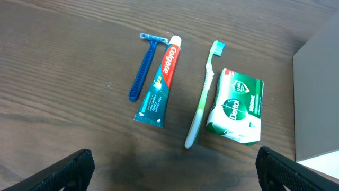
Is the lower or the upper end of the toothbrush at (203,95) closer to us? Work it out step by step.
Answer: Ends: upper (215,40); lower (191,149)
Axis, lower to upper (right, down, forward): (0.28, -0.80, 0.53)
Result: The lower end
